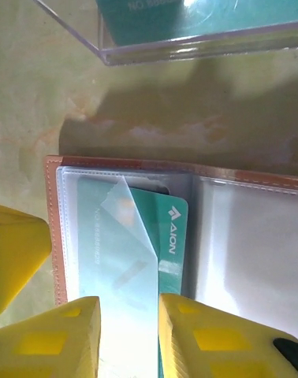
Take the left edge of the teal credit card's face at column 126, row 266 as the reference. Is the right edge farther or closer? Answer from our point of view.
closer
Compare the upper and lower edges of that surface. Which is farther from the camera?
the lower edge
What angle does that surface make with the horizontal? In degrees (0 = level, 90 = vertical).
4°
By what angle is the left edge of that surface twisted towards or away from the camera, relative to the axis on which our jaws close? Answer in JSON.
{"direction": "away", "degrees": 37}
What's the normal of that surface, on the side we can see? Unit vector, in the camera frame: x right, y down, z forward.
(-0.54, 0.25, -0.80)
